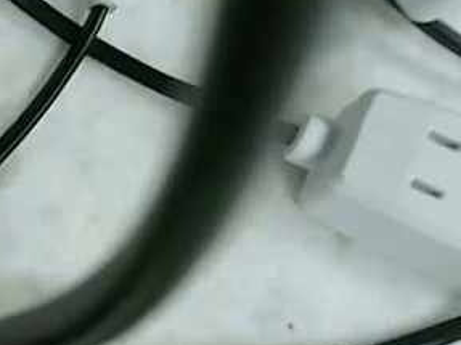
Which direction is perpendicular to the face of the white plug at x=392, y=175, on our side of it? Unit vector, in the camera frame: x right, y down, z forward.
(0.25, -0.09, -0.96)
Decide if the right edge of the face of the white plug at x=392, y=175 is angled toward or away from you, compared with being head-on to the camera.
Away from me.
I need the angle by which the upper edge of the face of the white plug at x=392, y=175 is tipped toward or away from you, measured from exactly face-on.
5 deg away from me.
